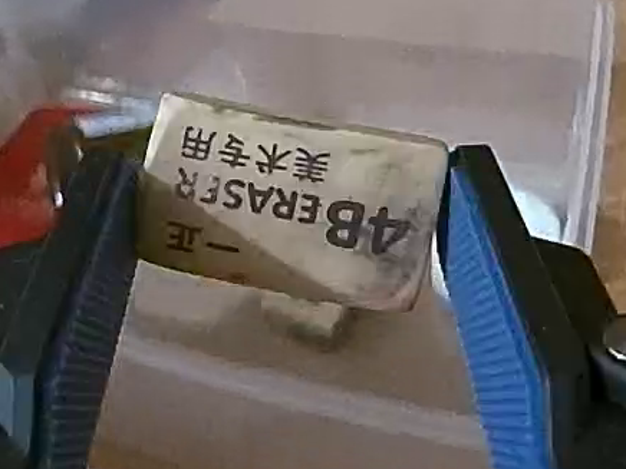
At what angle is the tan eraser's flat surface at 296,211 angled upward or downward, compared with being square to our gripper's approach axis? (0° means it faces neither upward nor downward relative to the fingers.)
31° upward.
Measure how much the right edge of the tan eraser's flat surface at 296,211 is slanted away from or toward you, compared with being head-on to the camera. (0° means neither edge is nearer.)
1° away from me.
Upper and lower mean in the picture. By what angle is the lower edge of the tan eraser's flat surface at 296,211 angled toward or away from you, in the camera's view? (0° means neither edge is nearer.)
0°.
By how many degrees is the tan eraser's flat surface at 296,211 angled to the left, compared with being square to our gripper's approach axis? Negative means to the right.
1
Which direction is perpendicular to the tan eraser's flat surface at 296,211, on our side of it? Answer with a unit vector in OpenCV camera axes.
(0.03, 0.03, -1.00)
